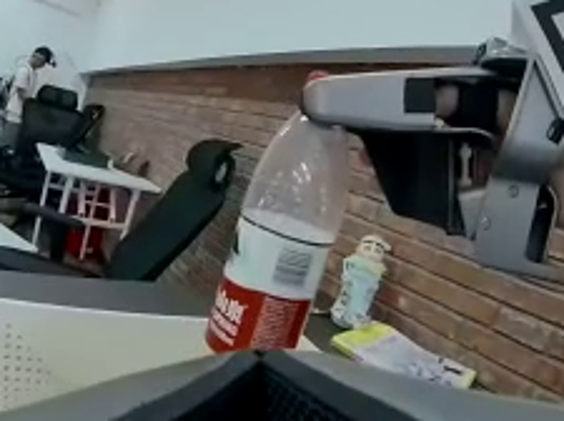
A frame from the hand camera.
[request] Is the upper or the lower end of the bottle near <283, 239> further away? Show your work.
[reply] Ends: upper <323, 121>; lower <239, 360>
Axis, lower to upper (right, down, forward): (0.31, -0.93, -0.19)
Result: Lower
